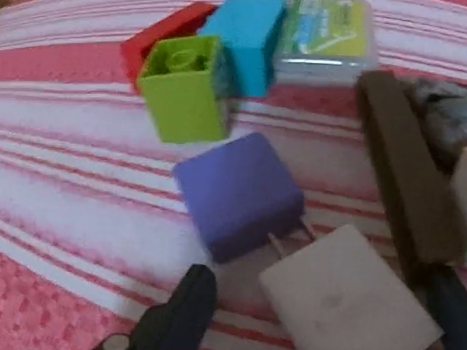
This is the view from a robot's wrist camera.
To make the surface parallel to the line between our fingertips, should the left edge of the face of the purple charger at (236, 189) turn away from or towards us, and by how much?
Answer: turn it 1° away from us
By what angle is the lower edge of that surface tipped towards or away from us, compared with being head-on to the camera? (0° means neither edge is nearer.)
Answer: 35° towards
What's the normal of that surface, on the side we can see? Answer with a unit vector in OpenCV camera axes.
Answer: x=-0.16, y=-0.60, z=-0.78
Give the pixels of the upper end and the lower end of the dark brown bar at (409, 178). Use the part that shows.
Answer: (369, 71) and (443, 286)
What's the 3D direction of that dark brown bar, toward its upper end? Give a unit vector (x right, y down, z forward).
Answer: x=0.01, y=-0.79, z=0.62
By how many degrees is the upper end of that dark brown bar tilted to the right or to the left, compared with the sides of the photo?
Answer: 19° left
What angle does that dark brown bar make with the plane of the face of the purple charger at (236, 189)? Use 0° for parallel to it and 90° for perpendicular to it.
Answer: 1°
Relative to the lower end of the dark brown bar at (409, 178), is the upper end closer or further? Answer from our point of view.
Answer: further
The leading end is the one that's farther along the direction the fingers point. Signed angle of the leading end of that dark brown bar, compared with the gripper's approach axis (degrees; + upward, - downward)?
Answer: 37
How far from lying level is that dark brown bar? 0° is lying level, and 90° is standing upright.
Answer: 1°
